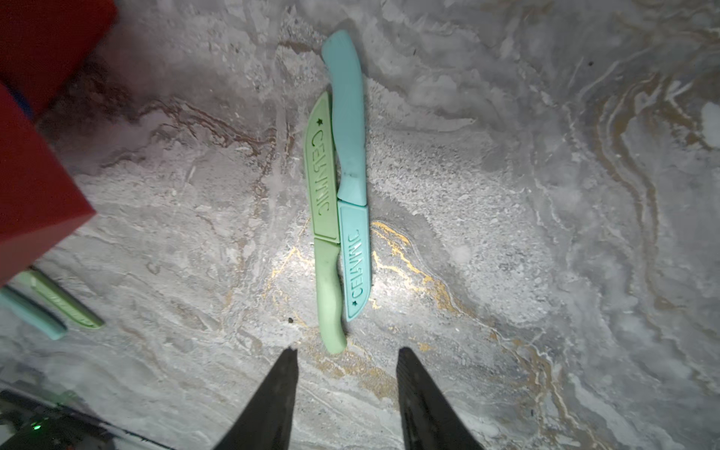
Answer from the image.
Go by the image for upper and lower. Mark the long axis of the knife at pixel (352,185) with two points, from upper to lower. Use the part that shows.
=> (344,29) and (359,320)
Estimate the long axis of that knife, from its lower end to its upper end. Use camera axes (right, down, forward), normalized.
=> x=-0.04, y=-0.92, z=-0.38
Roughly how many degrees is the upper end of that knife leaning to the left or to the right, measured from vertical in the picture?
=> To the left by 3 degrees.
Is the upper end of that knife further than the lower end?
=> Nope.
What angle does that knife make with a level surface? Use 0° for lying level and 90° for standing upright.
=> 3 degrees.
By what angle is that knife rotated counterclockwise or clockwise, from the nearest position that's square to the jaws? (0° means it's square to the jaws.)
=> Counterclockwise by 4 degrees.
